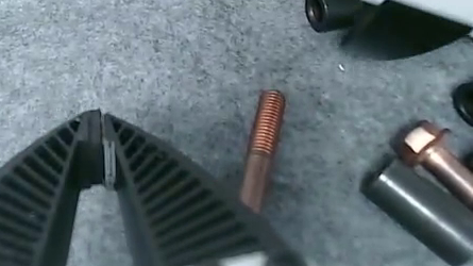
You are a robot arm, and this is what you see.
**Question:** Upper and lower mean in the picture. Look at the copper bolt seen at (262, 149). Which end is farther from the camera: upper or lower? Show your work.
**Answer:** Ends: upper (274, 90); lower (249, 209)
Axis, lower to upper (right, down, forward): [0.23, -0.86, 0.46]
Result: the upper end

